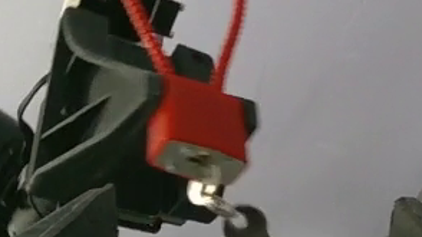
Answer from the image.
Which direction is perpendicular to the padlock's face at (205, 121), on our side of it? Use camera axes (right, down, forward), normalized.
[0.50, -0.37, -0.78]
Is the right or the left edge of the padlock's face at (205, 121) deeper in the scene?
right
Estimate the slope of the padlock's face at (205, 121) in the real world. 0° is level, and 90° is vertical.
79°
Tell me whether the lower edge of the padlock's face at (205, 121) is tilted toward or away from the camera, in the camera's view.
toward
